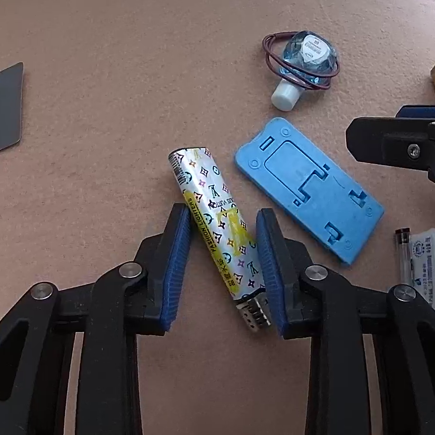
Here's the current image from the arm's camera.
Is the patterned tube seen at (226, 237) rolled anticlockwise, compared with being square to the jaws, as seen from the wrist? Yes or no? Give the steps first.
Ends: upper (188, 145); lower (266, 327)
Axis, lower to upper (right, down, forward): [-0.38, -0.92, 0.07]
Fingers: [0.01, -0.52, 0.86]
Result: yes
